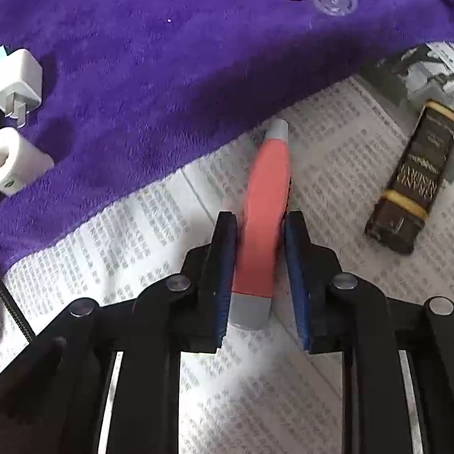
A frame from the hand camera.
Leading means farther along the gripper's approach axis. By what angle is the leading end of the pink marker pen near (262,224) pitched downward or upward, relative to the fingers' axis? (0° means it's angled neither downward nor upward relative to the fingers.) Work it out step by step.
Ends: upper (278,118); lower (245,330)
Axis, lower to upper (right, down, forward): (0.19, -0.96, 0.22)
Fingers: (0.08, -0.51, 0.85)
Result: Up by 46°.
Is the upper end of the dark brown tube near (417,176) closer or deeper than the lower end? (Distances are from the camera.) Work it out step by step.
Ends: upper (446,104); lower (382,246)
Axis, lower to upper (right, down, forward): (0.61, -0.79, 0.09)
Result: Deeper.
